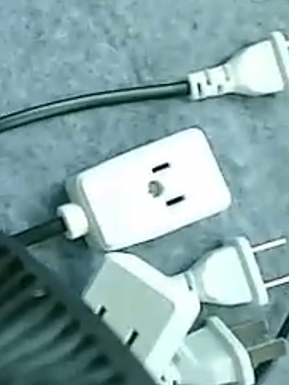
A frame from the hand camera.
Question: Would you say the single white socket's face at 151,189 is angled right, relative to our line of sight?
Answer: yes

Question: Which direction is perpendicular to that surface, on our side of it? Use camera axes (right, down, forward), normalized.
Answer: [0.36, -0.09, -0.93]

